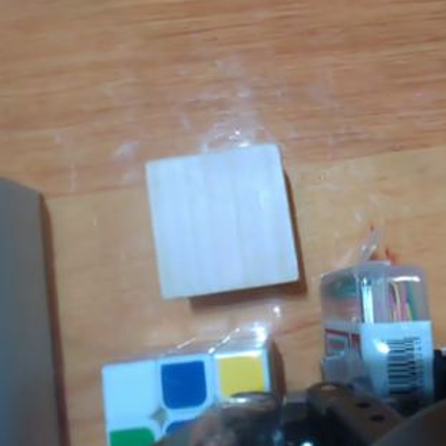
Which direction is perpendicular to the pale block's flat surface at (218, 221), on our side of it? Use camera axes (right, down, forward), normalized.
(-0.11, -0.10, -0.99)
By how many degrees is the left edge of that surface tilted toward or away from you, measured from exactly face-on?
Away from me by 6°.
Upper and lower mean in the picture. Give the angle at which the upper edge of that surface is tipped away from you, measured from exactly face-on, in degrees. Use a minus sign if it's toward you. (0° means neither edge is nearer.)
6
